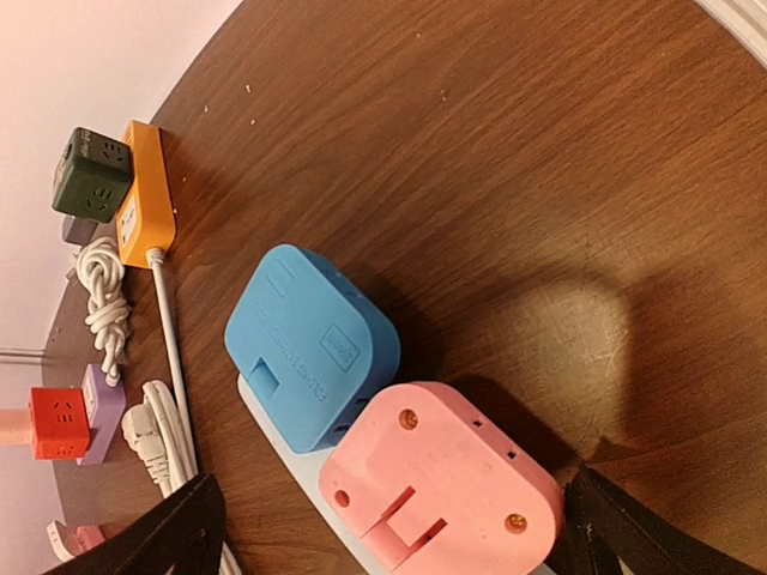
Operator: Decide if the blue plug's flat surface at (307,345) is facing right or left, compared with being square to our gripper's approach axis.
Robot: Left
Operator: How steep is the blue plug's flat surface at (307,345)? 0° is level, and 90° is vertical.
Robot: 2°
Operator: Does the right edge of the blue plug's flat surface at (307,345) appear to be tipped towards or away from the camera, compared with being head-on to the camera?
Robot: Towards
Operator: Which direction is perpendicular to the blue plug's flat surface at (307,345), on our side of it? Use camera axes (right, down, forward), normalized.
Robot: (-0.55, -0.14, -0.82)
